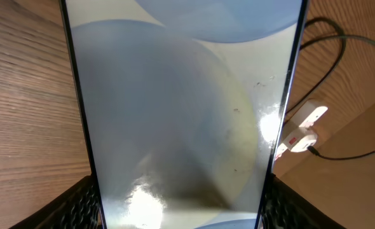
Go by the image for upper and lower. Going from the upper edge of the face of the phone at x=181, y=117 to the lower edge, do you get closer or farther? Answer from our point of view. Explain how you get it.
Normal (right, down, forward): [0.02, 0.38, -0.92]
Result: Farther.

